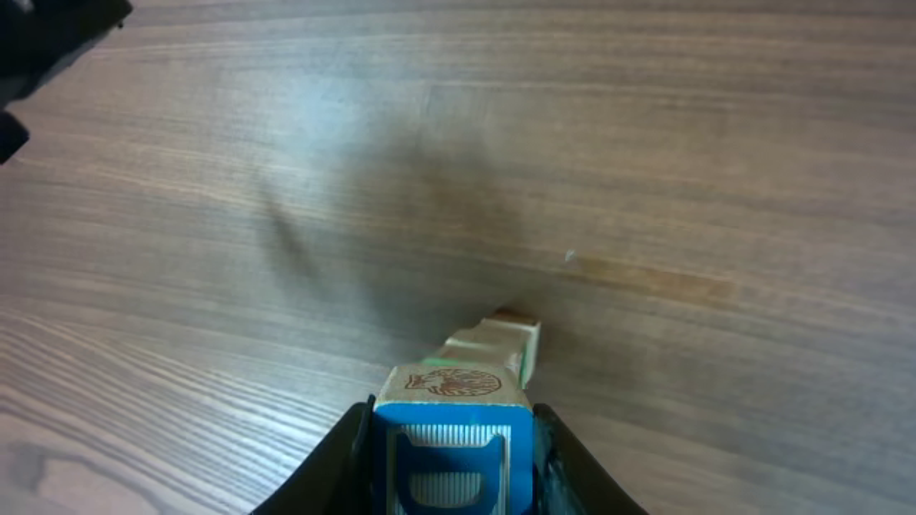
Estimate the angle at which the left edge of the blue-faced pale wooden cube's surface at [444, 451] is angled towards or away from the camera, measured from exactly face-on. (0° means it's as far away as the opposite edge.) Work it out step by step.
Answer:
Normal (right, down, forward): x=-0.05, y=0.01, z=-1.00
Result: 5° away.
